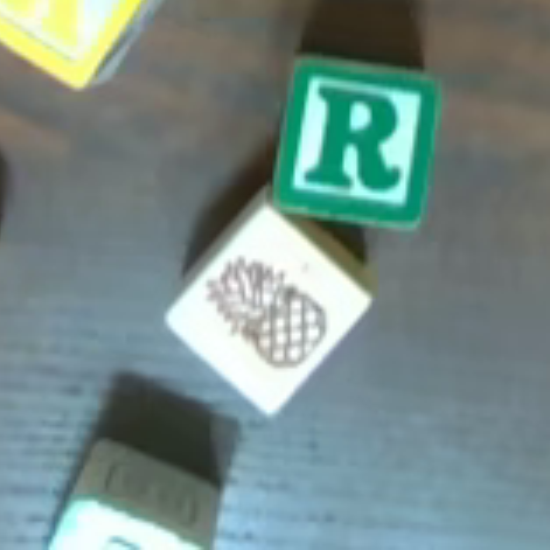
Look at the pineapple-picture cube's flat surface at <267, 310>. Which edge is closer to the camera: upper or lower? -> upper
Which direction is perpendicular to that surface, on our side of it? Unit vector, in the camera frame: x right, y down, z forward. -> x=-0.03, y=0.21, z=-0.98
